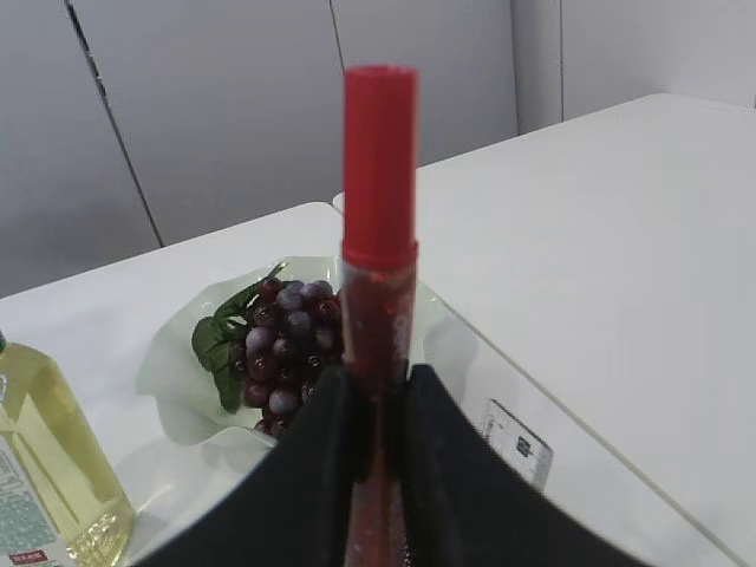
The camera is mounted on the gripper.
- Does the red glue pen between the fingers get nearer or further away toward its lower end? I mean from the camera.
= Further away.
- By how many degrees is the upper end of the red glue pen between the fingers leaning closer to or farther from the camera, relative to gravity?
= Farther by 4 deg.
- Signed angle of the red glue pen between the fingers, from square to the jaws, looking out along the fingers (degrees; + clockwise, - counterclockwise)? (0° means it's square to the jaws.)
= 0
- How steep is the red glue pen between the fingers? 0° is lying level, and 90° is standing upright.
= 79 deg.
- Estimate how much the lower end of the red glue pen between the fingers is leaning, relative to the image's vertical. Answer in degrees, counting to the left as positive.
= 0
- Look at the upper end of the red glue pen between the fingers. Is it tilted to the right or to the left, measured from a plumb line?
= Right.
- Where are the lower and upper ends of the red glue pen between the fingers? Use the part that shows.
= (377, 566) and (380, 66)
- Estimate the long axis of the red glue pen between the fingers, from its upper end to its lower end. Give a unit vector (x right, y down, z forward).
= [0.00, 0.90, 0.43]
